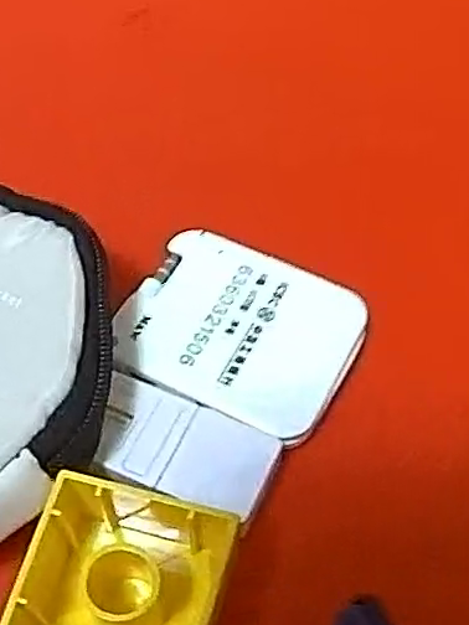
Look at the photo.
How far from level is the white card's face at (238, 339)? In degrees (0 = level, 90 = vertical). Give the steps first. Normal (right, down, forward): [0.02, -0.58, -0.81]
Up: [0.00, -0.59, -0.81]
Result: 1 deg
